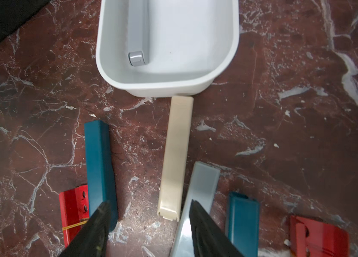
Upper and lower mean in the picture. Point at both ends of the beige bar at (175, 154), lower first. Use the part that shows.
(166, 218) and (183, 95)
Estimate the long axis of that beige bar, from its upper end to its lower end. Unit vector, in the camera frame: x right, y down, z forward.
x=-0.14, y=0.98, z=-0.10
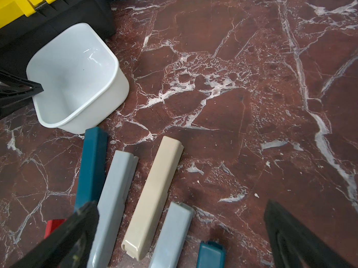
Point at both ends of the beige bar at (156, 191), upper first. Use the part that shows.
(175, 139) and (131, 258)
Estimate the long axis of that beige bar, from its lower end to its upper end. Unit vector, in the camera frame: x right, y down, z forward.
x=0.36, y=-0.92, z=0.16
